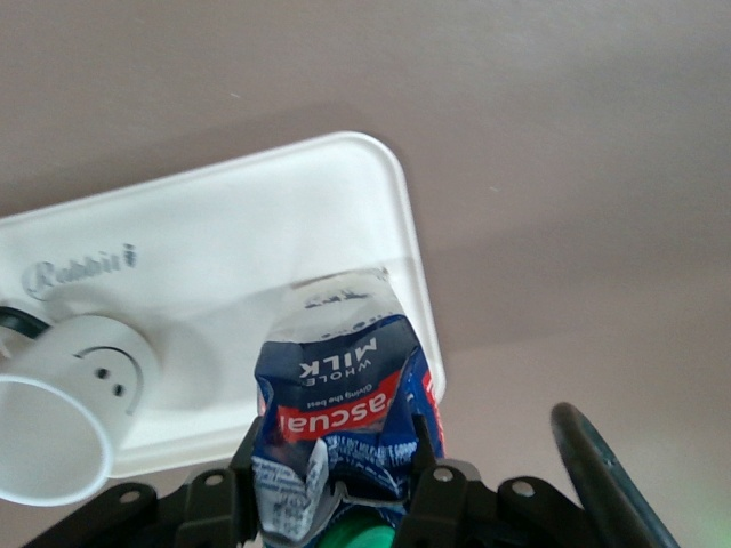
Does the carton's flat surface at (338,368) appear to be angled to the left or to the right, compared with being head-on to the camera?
left
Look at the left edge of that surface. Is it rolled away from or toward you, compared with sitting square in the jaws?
away
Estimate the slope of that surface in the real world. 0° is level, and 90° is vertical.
89°
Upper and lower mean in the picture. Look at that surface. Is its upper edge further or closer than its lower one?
further
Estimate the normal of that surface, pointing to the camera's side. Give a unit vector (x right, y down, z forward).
x=-0.16, y=-0.92, z=-0.37
